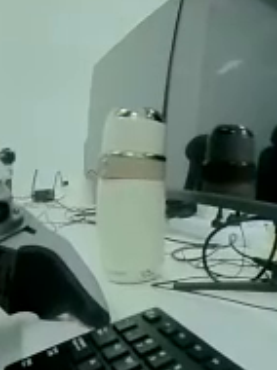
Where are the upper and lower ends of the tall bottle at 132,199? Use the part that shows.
141,112 and 131,283
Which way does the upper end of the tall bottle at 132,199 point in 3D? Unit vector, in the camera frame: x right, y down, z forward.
x=0.07, y=-1.00, z=-0.06
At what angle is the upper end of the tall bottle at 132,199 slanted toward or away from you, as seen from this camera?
Toward by 6 deg.
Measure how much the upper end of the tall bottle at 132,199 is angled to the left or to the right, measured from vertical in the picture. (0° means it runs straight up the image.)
Right by 3 deg.
